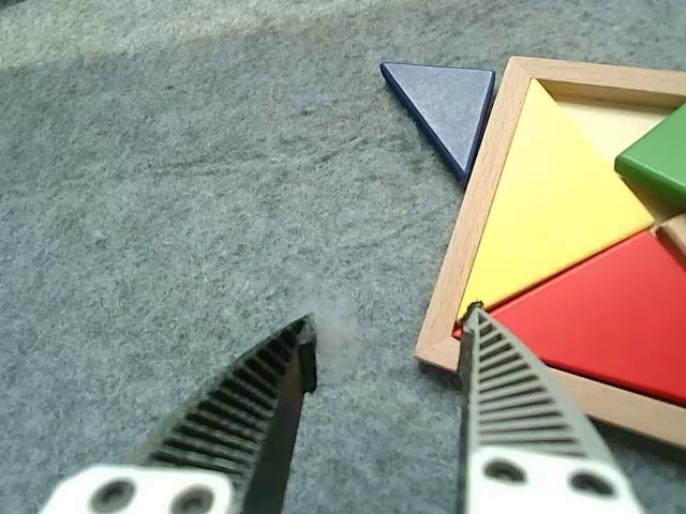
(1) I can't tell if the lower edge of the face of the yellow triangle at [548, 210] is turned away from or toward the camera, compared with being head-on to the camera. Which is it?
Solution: Toward the camera
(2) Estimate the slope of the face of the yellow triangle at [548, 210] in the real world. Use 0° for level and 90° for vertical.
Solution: 1°
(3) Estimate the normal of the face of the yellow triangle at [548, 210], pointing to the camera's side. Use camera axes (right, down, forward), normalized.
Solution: x=-0.26, y=-0.35, z=-0.90
